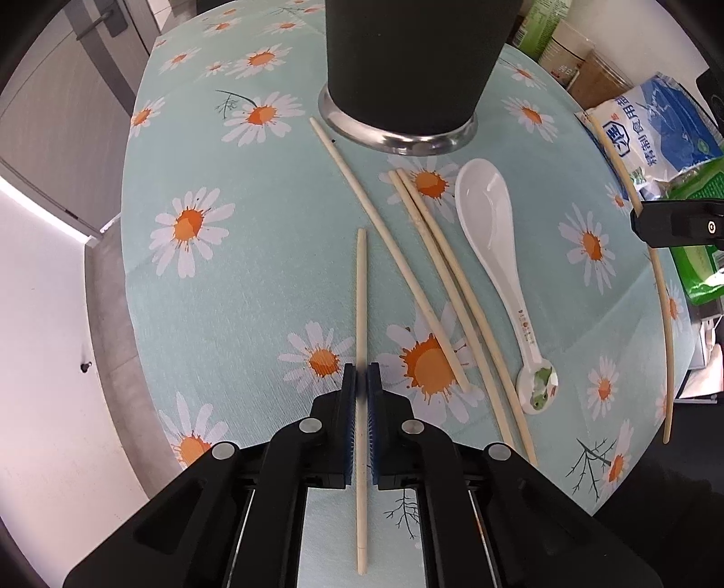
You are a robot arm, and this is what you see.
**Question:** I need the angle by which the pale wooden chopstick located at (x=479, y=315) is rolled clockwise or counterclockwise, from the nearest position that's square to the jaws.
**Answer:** 27 degrees counterclockwise

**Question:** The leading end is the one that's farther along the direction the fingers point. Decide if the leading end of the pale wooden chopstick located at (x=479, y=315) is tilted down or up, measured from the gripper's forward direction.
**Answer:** up

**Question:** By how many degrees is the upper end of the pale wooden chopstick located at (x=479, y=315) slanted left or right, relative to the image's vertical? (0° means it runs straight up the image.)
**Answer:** 24 degrees left

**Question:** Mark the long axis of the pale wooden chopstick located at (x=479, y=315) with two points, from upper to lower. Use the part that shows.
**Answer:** (x=400, y=172) and (x=535, y=467)

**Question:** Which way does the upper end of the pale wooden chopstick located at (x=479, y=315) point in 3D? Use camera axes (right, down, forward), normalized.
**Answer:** (-0.40, -0.89, 0.20)

